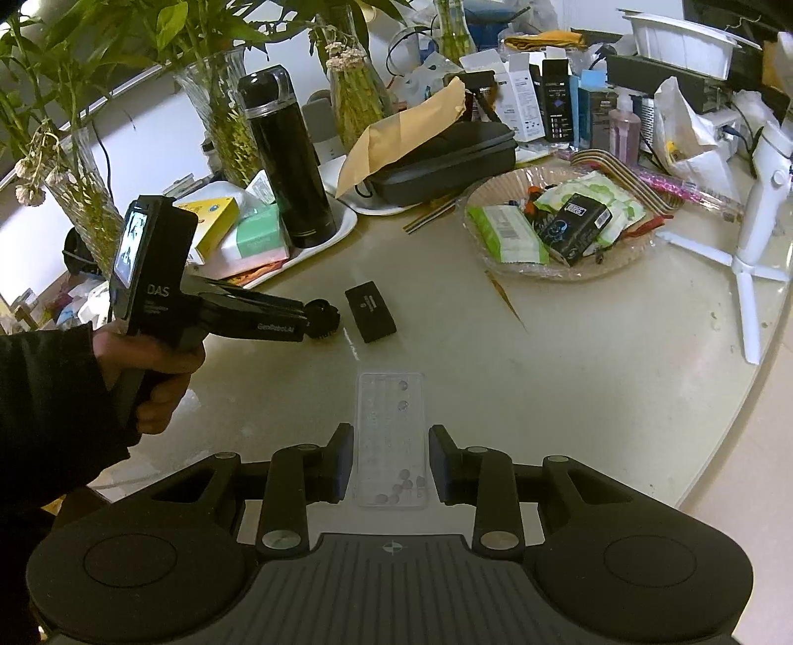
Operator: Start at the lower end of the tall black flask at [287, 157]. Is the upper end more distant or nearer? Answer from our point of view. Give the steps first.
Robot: Ends: upper [261, 70]; lower [317, 245]
Axis, lower to upper (right, down, forward): (-0.16, -0.71, -0.68)
Result: Nearer
